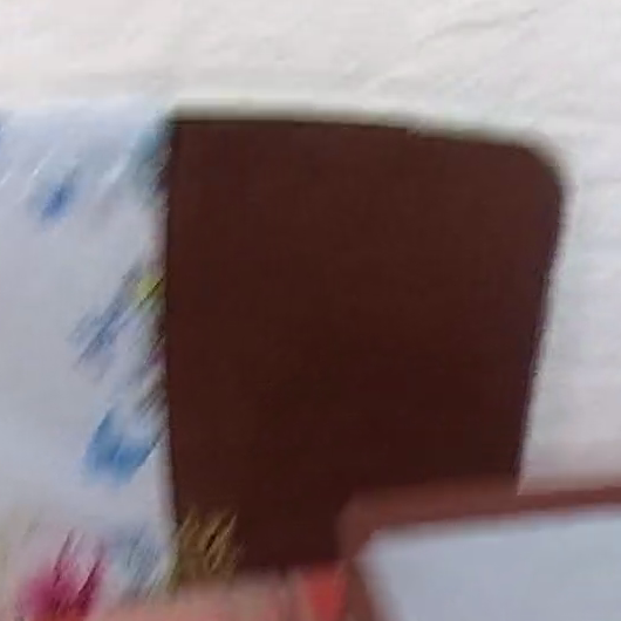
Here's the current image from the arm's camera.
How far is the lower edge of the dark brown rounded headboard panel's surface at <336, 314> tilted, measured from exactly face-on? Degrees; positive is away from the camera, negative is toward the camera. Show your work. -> Normal (right, down, forward): [0.20, 0.24, -0.95]
Result: 15
